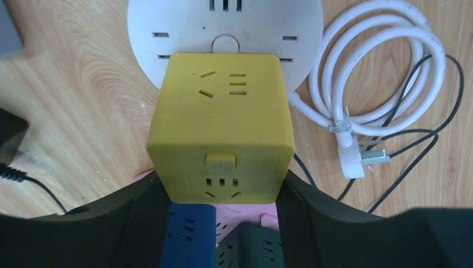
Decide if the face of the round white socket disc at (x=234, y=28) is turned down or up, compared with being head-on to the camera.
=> Down.
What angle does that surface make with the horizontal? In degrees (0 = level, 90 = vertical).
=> 18 degrees.
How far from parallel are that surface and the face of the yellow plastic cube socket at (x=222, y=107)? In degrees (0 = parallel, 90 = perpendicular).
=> 80 degrees.
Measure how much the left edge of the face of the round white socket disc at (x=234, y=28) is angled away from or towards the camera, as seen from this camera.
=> 2 degrees away.
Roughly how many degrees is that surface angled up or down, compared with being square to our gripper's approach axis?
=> 6 degrees up.
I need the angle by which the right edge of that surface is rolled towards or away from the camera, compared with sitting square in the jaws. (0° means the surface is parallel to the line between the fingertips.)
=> 2 degrees towards.
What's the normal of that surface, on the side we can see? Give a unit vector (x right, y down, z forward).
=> (-0.03, 0.70, -0.72)
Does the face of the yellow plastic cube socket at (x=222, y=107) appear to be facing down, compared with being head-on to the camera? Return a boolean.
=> False
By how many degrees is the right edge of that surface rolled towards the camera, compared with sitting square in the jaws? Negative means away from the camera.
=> -1
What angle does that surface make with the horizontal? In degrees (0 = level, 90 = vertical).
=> 65 degrees.
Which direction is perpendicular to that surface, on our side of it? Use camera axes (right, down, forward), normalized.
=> (0.02, -0.59, -0.81)
